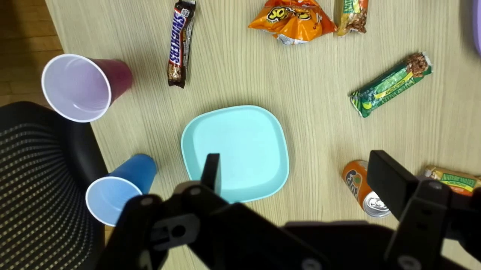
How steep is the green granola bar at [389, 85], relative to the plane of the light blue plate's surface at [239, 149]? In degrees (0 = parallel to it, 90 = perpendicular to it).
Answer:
1 degree.
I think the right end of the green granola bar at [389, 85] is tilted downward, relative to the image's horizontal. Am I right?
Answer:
No.
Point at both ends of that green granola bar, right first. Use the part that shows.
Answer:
[429, 57] and [355, 108]
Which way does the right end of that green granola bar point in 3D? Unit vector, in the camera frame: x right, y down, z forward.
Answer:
x=0.78, y=-0.58, z=-0.23
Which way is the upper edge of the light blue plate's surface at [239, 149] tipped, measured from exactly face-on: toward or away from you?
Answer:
Toward.
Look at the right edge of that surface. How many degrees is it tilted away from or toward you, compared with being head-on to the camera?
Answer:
Toward by 3 degrees.
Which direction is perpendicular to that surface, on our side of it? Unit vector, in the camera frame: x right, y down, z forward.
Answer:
x=-0.04, y=0.34, z=-0.94
